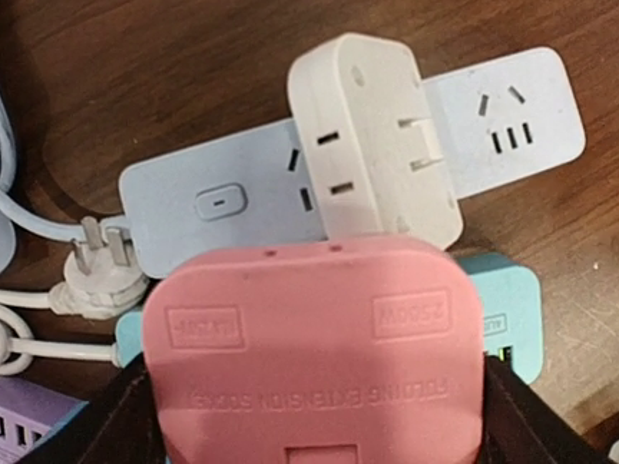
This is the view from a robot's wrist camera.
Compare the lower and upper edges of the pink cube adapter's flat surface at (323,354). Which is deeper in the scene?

lower

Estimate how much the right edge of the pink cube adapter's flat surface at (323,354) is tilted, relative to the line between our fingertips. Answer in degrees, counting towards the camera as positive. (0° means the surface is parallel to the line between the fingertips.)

1

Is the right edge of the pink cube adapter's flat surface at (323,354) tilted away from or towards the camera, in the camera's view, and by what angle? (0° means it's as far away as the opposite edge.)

1° towards

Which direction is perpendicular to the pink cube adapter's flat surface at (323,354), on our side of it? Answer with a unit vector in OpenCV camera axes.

(-0.04, 0.14, -0.99)

